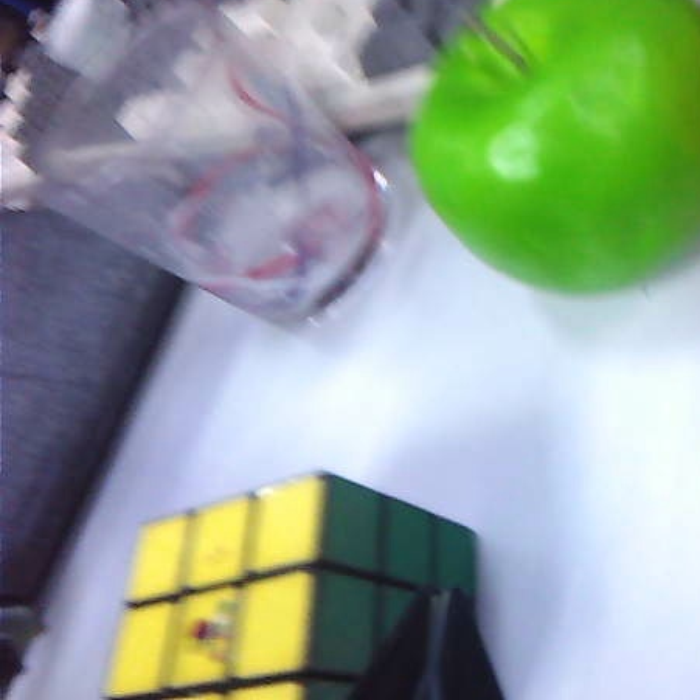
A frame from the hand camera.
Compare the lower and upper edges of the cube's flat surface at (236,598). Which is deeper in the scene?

Upper

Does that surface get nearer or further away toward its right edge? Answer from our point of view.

Nearer

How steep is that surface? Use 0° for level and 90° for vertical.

1 degree

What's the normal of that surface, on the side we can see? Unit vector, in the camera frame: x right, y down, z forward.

[-0.67, -0.41, -0.62]

